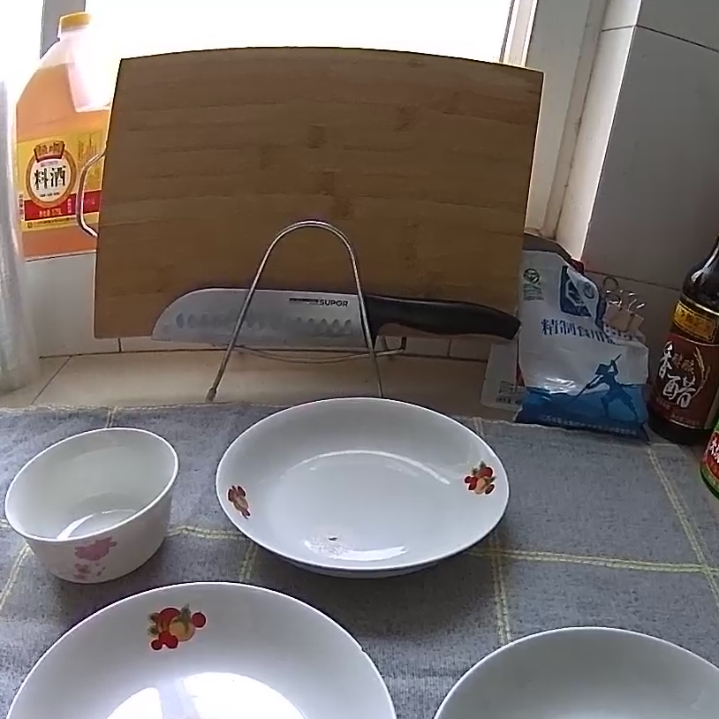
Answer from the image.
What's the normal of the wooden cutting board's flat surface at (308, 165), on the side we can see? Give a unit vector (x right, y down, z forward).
(0.03, 0.12, -0.99)
